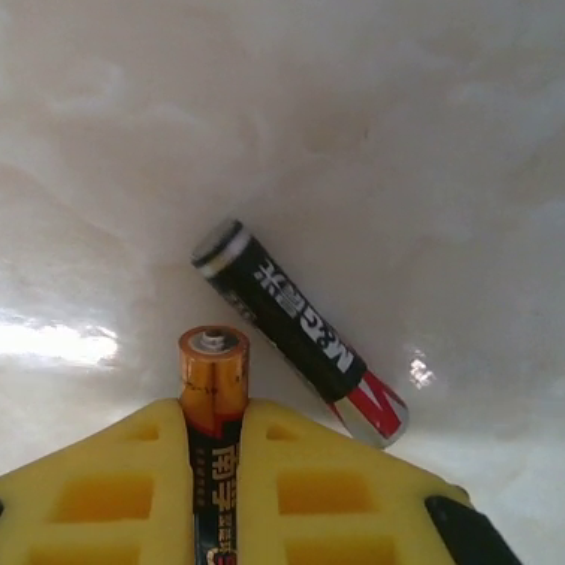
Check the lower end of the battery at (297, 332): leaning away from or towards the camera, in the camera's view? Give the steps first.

Ends: lower (396, 438); upper (206, 236)
Axis, upper to lower (right, down, forward): [0.64, 0.69, 0.34]
Result: Away from the camera

